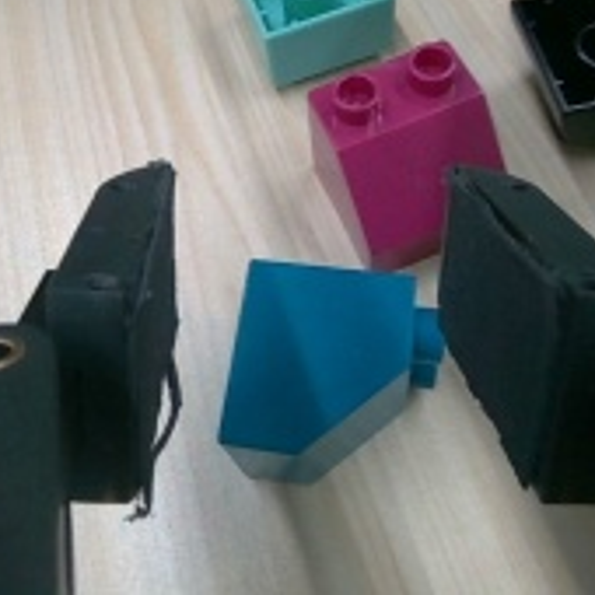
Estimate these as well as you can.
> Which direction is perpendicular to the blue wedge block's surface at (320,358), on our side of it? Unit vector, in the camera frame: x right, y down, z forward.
(-0.05, -0.35, -0.94)
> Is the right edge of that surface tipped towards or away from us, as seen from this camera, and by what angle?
Towards by 2 deg
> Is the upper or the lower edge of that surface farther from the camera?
Upper
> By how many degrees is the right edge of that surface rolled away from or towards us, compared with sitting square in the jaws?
Towards by 7 deg
